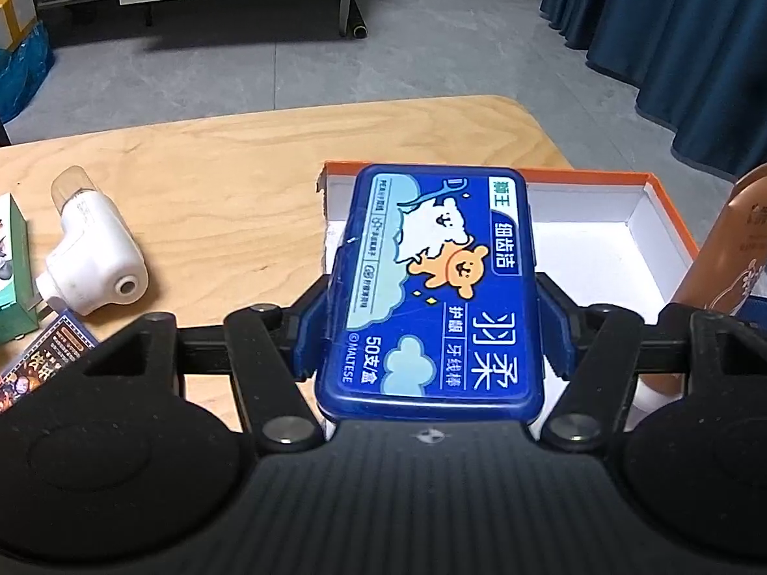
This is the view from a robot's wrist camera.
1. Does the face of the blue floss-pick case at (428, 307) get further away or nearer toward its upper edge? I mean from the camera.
further away
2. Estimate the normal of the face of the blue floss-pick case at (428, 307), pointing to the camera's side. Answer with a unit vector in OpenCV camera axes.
(-0.07, -0.54, -0.84)
